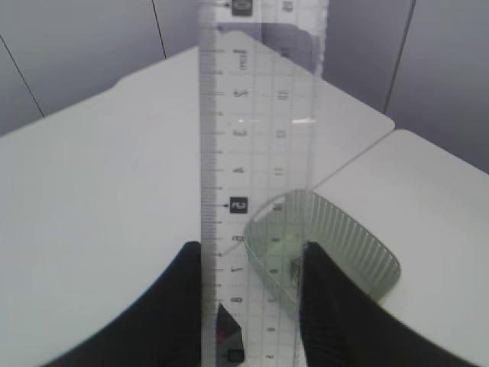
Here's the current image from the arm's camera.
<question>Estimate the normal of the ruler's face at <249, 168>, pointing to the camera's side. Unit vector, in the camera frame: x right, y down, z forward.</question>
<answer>(-0.02, 0.26, -0.97)</answer>
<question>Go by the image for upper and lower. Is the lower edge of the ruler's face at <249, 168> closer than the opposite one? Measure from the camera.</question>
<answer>no</answer>
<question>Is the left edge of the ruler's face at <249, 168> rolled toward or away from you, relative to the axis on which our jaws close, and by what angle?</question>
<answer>away by 1°</answer>
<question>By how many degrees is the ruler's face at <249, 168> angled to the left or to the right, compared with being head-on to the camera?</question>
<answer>left by 1°</answer>
